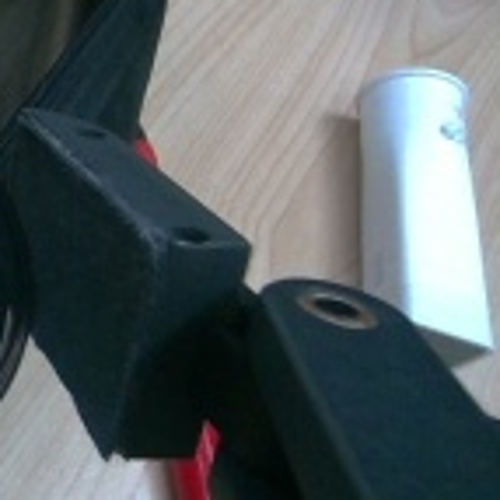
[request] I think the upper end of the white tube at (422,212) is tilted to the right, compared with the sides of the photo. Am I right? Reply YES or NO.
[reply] NO
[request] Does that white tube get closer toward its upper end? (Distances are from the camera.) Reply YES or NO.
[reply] NO
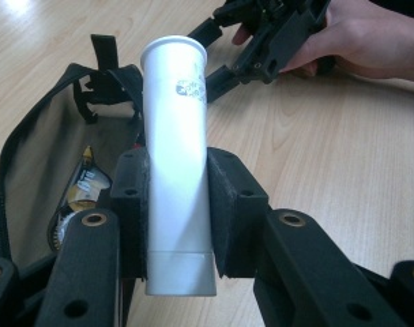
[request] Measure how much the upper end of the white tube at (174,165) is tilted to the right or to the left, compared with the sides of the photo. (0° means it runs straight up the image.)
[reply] 3 deg to the left
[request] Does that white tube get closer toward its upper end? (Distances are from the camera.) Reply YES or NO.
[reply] NO
